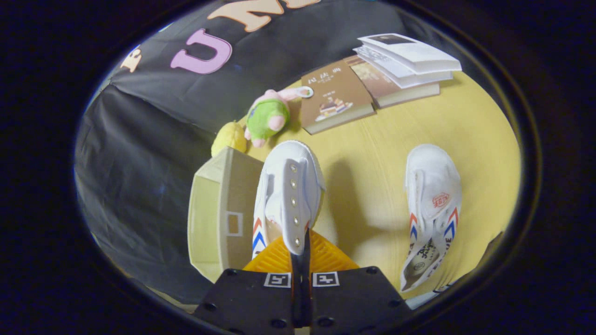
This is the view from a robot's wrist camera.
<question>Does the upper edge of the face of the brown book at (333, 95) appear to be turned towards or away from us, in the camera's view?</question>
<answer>Away</answer>
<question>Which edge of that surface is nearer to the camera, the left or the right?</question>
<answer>Right</answer>
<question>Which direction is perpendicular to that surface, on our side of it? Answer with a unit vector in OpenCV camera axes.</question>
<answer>x=-0.60, y=-0.35, z=-0.72</answer>
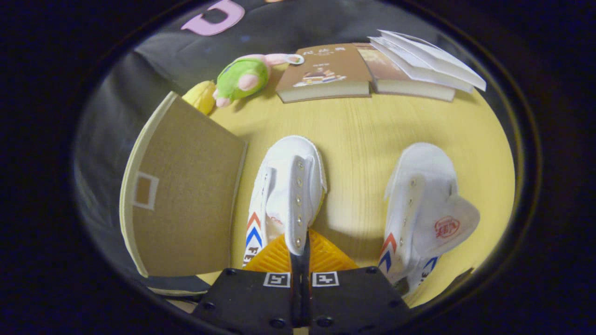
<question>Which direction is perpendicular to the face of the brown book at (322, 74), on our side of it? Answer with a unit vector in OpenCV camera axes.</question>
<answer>x=-0.36, y=-0.34, z=-0.87</answer>
